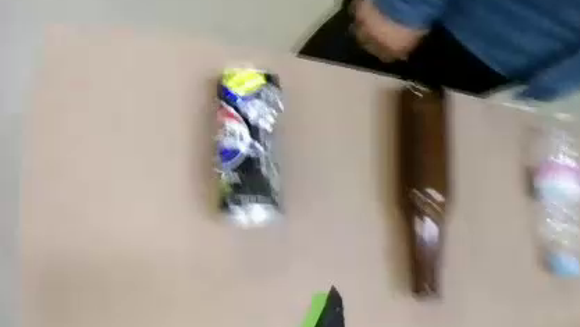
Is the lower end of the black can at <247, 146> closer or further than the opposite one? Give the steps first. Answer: Ends: lower <248, 226>; upper <248, 66>
Axis, upper to lower (right, down, forward): (0.02, 0.98, -0.18)
Result: closer
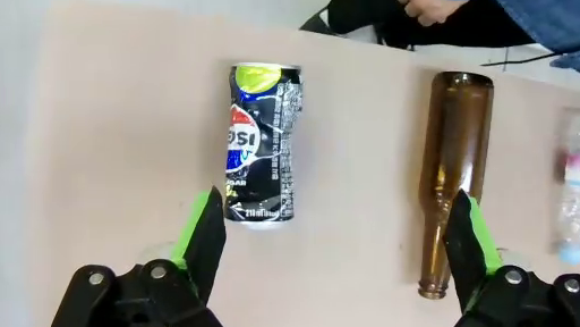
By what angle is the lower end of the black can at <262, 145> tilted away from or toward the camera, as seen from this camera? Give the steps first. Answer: Ends: lower <257, 226>; upper <267, 63>
Axis, upper to lower (right, down, forward): (-0.06, 0.99, 0.14)
Result: away from the camera by 6°
